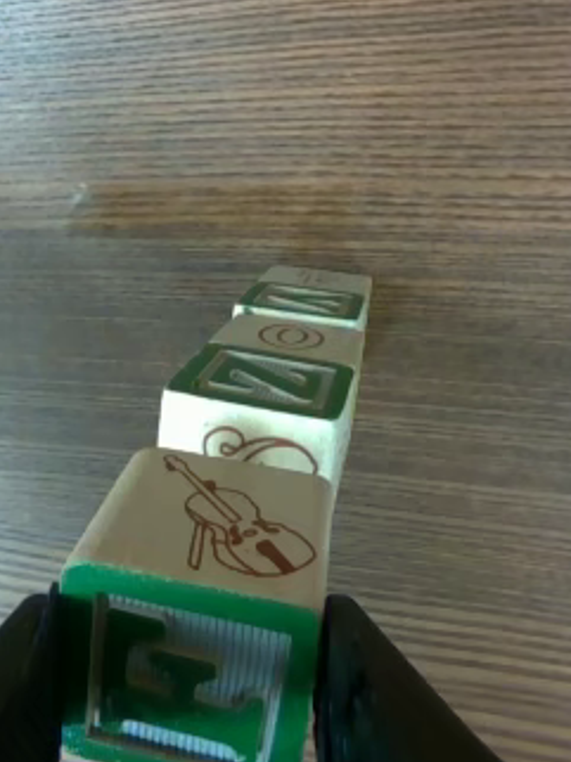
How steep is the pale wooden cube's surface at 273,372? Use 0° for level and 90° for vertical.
89°

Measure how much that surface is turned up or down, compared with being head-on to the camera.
70° up

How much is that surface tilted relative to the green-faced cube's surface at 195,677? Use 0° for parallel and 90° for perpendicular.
82°

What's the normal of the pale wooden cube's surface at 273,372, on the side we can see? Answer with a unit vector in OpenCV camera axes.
[0.11, -0.93, -0.34]

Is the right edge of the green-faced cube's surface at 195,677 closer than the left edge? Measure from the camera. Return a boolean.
True

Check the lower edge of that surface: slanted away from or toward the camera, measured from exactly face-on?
Away from the camera

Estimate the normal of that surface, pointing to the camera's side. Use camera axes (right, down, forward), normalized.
[-0.10, 0.19, -0.98]

